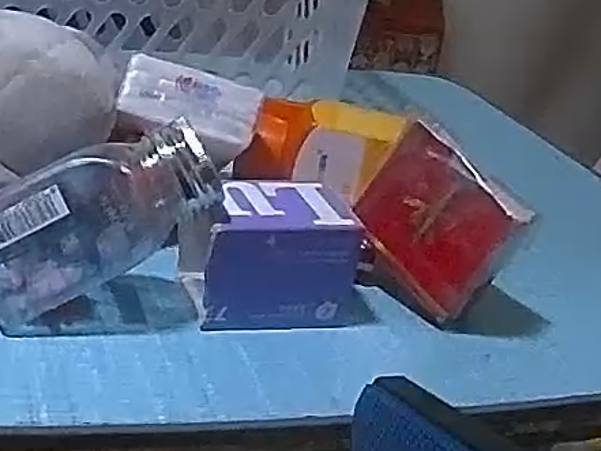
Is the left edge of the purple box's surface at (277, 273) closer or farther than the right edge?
closer

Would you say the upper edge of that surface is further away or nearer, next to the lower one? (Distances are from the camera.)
nearer

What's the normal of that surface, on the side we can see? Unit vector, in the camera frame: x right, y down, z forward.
[0.36, 0.42, -0.84]

